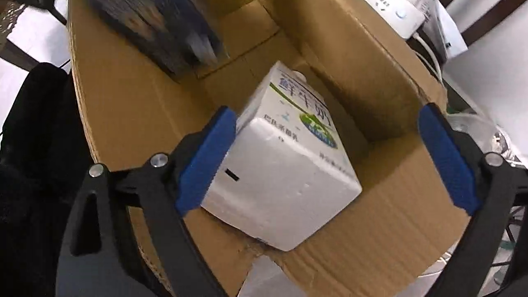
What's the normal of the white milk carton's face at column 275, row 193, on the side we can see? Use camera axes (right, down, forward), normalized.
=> [-0.14, 0.46, -0.88]
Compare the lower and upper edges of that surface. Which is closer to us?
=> upper
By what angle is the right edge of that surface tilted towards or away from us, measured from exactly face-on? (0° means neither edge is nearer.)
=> towards by 7 degrees
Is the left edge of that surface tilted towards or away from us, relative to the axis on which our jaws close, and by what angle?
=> towards by 5 degrees
